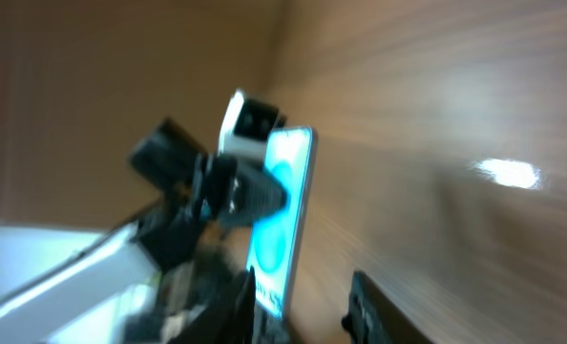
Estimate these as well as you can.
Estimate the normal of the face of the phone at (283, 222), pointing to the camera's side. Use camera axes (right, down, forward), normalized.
(-0.83, -0.17, -0.54)
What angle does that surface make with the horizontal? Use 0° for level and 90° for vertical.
7°.
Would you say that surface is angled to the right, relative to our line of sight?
No.
